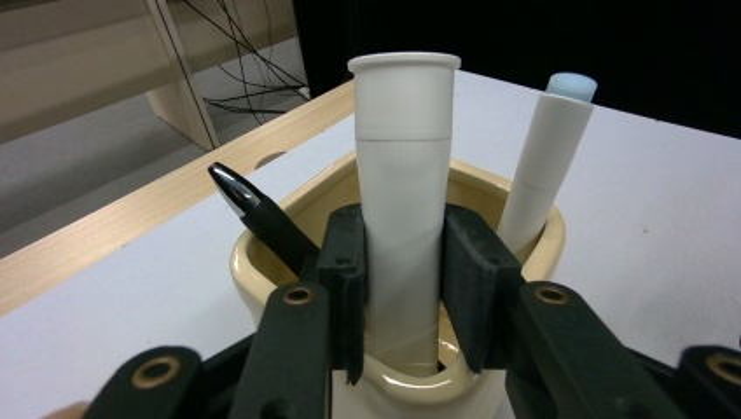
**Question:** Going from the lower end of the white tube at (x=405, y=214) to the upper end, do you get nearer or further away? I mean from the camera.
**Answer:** Nearer.

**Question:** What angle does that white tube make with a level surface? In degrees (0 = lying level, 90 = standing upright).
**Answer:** 61°.

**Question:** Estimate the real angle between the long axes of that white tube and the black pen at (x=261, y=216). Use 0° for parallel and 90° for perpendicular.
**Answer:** 38°.

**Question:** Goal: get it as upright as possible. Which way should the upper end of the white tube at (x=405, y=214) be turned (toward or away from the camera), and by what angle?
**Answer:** Turn it 29° toward the camera.

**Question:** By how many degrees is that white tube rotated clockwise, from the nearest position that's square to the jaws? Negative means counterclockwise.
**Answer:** 0

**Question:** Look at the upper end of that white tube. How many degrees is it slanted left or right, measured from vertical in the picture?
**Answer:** 1° right.

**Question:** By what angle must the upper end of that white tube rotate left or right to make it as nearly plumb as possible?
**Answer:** Turn it 2° left.

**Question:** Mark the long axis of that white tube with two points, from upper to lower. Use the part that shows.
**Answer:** (x=407, y=53) and (x=401, y=375)

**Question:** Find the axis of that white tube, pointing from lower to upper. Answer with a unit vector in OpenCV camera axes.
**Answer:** x=0.00, y=-0.97, z=-0.22

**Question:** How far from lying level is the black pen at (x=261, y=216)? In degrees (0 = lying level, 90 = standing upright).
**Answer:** 56°.

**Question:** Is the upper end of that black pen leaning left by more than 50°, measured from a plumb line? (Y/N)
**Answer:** N

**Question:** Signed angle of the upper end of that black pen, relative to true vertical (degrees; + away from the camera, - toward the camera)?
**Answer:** 25

